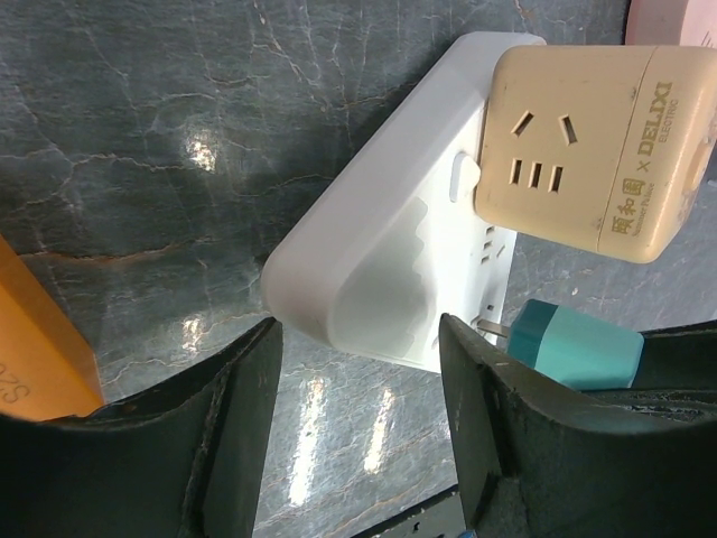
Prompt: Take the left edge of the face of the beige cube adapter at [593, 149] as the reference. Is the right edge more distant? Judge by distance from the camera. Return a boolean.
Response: false

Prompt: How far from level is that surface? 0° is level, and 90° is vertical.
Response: 78°

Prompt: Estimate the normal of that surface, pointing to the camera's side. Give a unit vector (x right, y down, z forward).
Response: x=-0.68, y=0.32, z=-0.66

